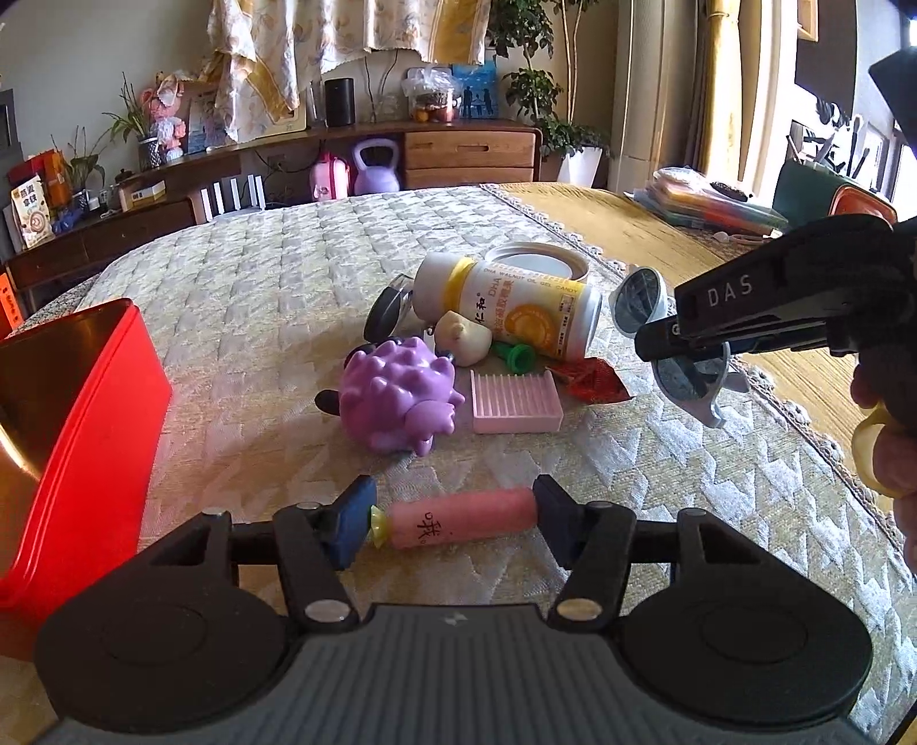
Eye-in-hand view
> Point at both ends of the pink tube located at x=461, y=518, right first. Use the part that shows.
x=536, y=506 and x=387, y=527
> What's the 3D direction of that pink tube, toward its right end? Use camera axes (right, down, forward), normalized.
x=0.99, y=-0.12, z=0.08
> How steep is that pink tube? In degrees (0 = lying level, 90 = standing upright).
3 deg
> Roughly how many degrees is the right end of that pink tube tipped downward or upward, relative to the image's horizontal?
8 deg up
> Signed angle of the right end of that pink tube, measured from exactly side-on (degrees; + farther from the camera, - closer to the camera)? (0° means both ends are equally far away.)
2
